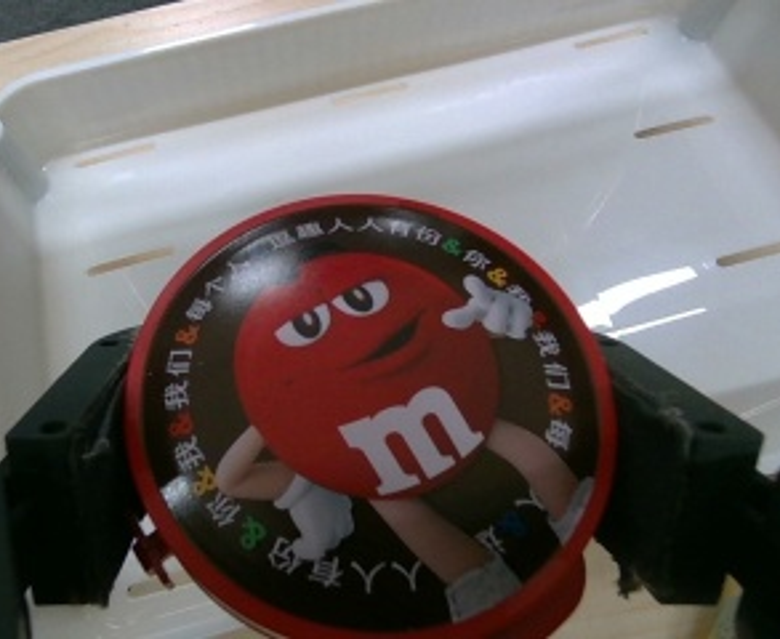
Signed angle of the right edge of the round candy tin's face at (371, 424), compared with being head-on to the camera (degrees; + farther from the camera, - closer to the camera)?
6
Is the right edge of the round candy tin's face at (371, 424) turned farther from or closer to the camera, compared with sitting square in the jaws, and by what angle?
0°
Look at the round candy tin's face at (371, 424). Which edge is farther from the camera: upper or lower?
Upper
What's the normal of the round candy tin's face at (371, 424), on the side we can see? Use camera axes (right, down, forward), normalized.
(0.13, -0.49, -0.86)
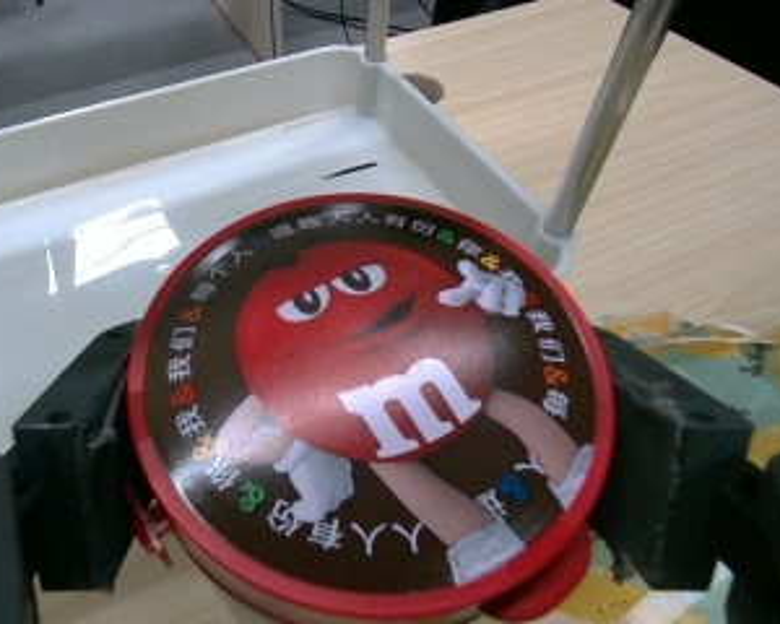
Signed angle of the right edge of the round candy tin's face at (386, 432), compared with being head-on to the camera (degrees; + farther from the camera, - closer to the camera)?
7
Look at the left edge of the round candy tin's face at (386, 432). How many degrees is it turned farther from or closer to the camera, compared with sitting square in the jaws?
0°
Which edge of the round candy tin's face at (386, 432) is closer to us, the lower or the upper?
Lower
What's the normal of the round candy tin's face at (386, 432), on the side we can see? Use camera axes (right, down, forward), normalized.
(0.12, -0.59, -0.80)
